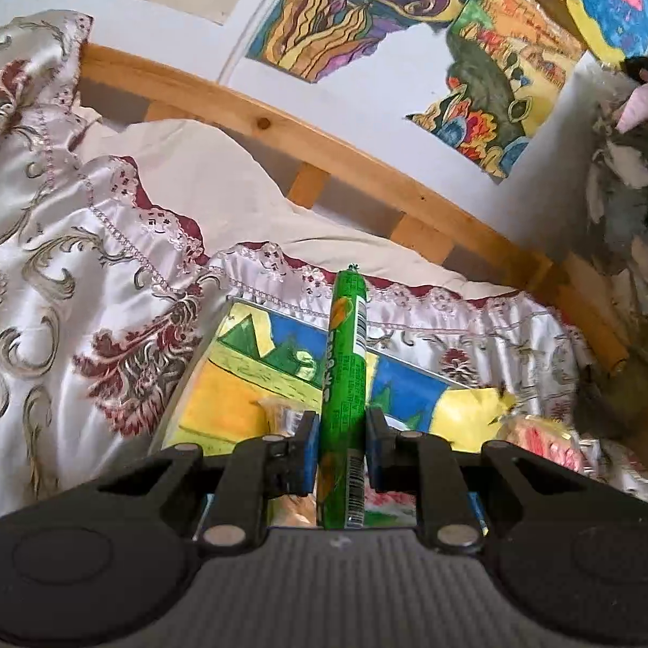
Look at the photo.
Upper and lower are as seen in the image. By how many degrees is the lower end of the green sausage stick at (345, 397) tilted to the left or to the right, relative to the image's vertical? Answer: to the left by 3°
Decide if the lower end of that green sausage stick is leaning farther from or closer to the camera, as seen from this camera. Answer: closer to the camera
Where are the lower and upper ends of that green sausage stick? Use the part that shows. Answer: (337, 529) and (351, 265)
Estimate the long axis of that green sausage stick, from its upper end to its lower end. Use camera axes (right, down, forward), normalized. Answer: [-0.08, 0.77, -0.64]
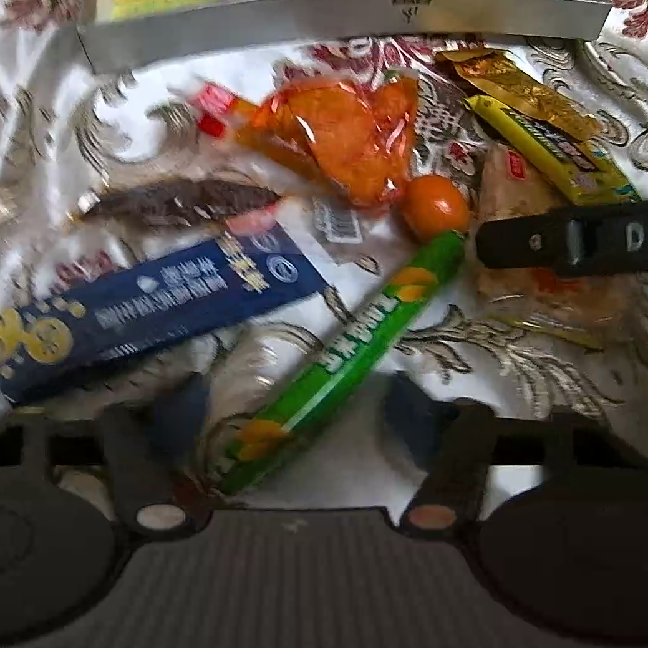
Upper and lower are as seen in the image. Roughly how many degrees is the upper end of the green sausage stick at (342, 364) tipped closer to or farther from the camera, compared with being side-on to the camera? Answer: farther from the camera by 21°
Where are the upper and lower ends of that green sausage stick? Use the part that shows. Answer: (460, 233) and (218, 489)
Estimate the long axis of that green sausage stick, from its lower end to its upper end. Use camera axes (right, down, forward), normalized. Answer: [0.66, -0.66, 0.34]
